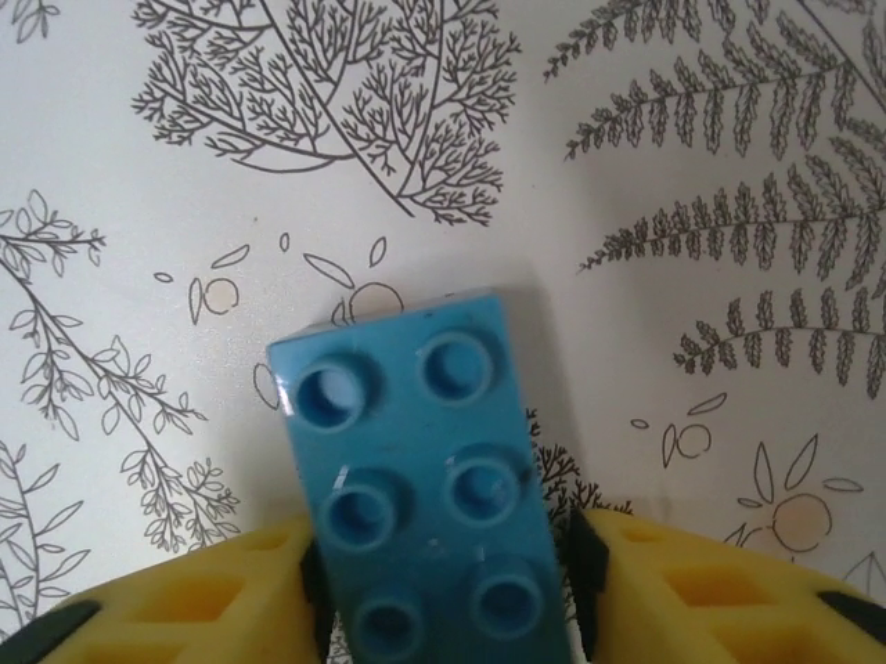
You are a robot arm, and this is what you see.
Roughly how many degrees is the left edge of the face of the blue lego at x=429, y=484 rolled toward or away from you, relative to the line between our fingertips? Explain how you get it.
Normal (right, down, forward): x=0.03, y=0.09, z=-1.00
Line between the fingertips: x=1.00, y=-0.02, z=-0.01
Result: Toward by 2 degrees
